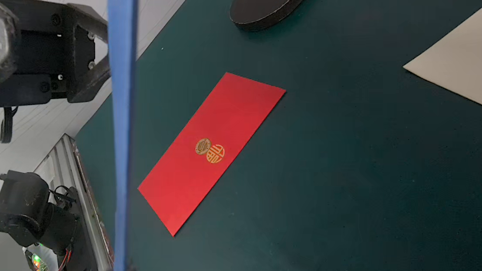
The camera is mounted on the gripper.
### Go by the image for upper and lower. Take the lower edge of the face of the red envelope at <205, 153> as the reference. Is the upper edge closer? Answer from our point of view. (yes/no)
No

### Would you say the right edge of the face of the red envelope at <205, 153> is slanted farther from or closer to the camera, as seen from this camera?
Closer

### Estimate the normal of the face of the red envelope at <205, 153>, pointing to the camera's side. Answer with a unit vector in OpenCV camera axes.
[-0.45, -0.51, -0.73]

